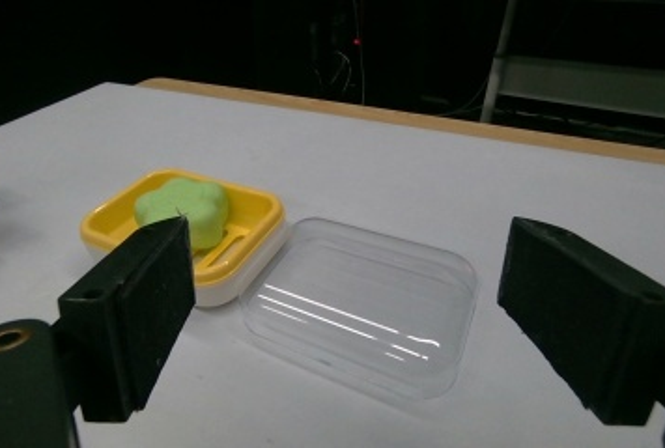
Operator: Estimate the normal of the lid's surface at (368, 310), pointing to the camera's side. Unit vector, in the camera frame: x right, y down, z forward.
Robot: (-0.03, -0.77, -0.63)
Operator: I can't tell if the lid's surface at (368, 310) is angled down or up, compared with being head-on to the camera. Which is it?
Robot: up
